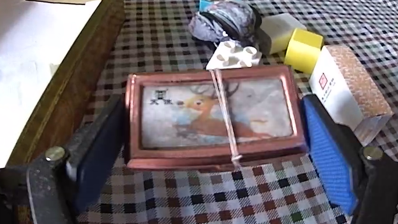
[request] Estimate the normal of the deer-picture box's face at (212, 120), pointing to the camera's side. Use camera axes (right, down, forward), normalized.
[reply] x=-0.01, y=-0.34, z=-0.94
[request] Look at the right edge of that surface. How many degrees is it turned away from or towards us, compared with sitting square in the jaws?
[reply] 1 degree away
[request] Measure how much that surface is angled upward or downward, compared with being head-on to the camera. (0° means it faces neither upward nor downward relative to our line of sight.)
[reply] 18 degrees up
